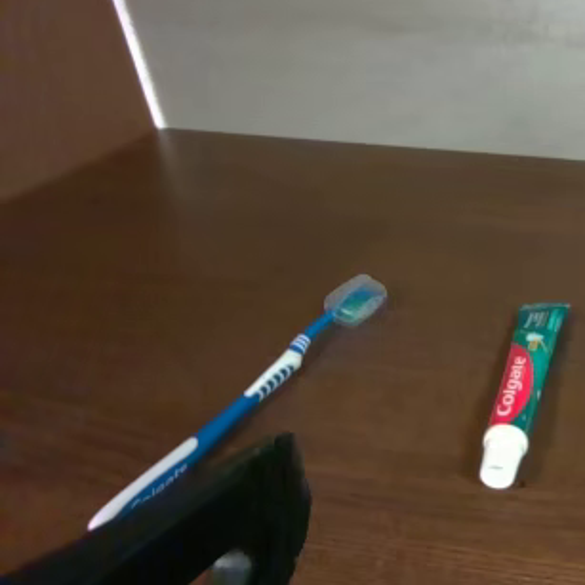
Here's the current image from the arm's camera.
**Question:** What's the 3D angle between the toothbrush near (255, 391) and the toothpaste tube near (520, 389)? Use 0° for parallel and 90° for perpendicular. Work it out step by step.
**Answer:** Ends: right (375, 278); left (99, 537)
Axis, left to right (right, down, forward): x=0.60, y=-0.54, z=0.60
Other ends: upper (546, 298); lower (492, 487)
Other axis, lower to upper: x=0.45, y=-0.52, z=0.72
Result: 11°

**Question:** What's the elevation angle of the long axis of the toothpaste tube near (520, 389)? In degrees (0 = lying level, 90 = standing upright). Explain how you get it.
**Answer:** Ends: lower (492, 487); upper (546, 298)
Axis, upper to lower (right, down, forward): x=-0.45, y=0.52, z=-0.72
Up: x=-0.20, y=-0.82, z=-0.53
Result: 2°

